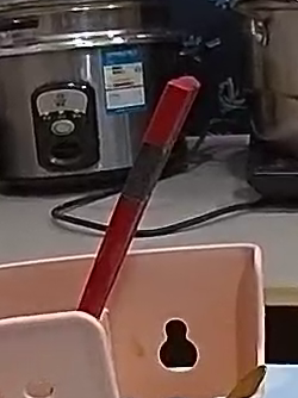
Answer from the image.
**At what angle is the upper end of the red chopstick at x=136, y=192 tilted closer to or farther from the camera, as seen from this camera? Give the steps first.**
Ends: upper x=187, y=74; lower x=89, y=314
Axis, lower to upper (right, down, forward): (0.34, -0.88, -0.32)
Result: Closer to the camera by 19 degrees

